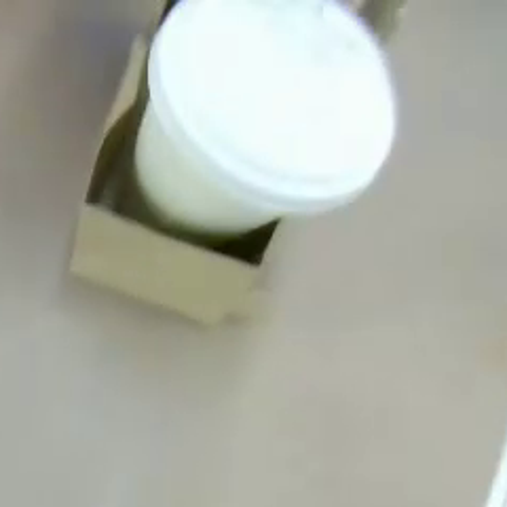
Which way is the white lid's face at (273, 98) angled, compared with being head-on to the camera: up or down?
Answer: Up.
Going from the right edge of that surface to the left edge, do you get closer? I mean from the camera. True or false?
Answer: True.
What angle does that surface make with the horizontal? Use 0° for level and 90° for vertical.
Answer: 12 deg.
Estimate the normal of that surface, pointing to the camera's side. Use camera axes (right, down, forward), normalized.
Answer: [0.31, -0.16, -0.94]
